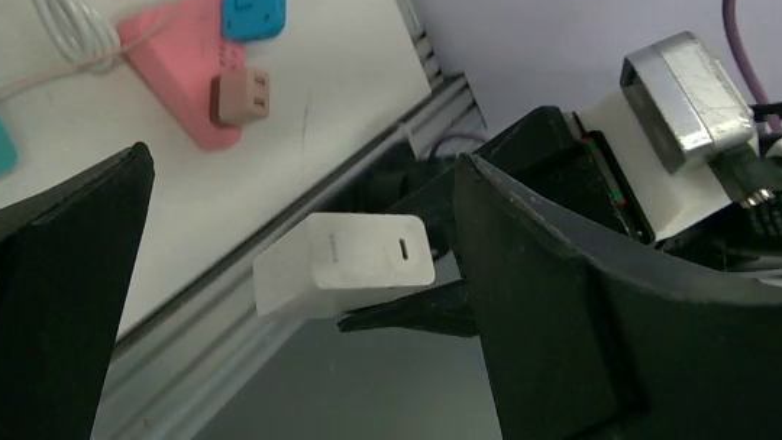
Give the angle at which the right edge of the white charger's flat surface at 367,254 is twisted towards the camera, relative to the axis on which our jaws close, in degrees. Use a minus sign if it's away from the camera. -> -29
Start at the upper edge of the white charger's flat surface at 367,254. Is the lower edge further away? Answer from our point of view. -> Nope.
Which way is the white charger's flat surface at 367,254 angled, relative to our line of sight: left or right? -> Right.
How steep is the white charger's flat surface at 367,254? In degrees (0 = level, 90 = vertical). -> 19°.
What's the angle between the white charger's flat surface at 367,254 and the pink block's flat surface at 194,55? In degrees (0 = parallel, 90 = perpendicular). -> 29°.
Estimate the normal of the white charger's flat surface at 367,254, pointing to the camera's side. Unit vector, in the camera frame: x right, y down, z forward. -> x=0.58, y=-0.28, z=-0.77
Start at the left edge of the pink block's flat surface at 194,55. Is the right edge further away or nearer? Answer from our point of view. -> Further away.
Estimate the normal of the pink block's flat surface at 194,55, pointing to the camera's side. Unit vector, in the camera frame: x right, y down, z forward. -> x=0.89, y=-0.03, z=-0.46
